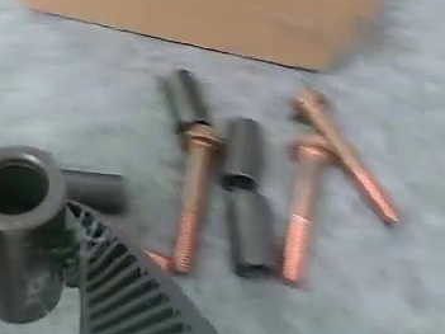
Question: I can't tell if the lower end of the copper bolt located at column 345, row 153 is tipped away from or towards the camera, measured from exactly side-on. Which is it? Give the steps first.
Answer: Ends: lower column 395, row 223; upper column 299, row 89
Axis, upper to lower (right, down, forward): x=0.45, y=0.83, z=-0.34
Result: Towards the camera.

